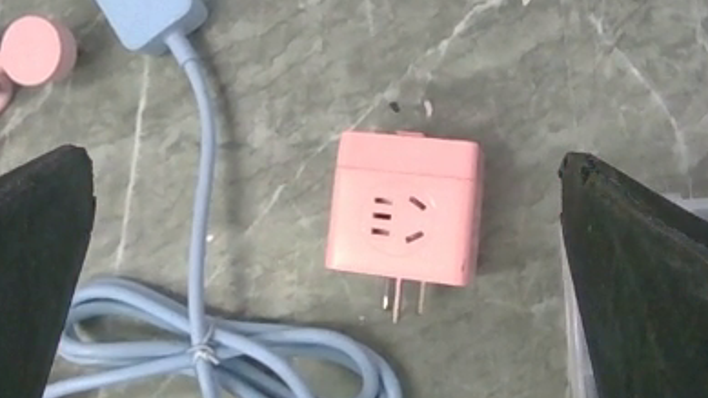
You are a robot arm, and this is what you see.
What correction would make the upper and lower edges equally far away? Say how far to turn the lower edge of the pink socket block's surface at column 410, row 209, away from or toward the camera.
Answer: 0 degrees.
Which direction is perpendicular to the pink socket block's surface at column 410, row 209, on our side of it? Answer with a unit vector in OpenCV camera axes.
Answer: x=-0.20, y=-0.02, z=-0.98
